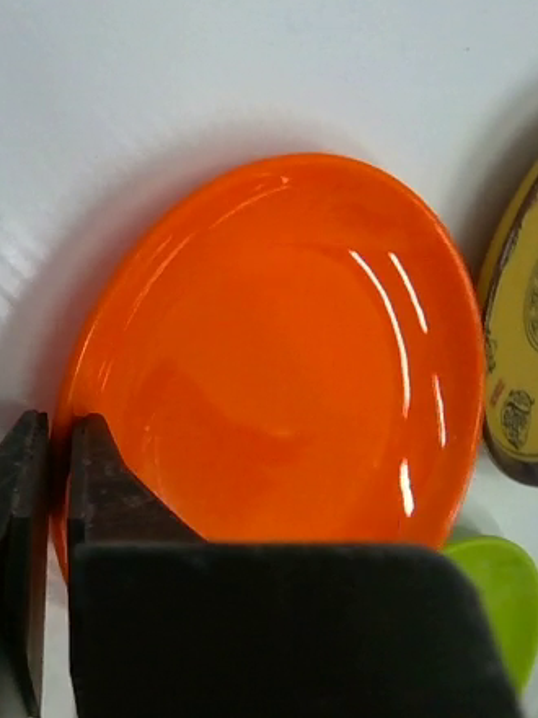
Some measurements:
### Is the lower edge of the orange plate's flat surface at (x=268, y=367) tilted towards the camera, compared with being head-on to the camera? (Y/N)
N

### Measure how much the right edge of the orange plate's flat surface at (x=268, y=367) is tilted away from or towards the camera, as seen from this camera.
Away by 42°

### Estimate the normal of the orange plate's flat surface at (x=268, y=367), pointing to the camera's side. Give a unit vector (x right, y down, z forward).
[0.65, 0.24, -0.72]

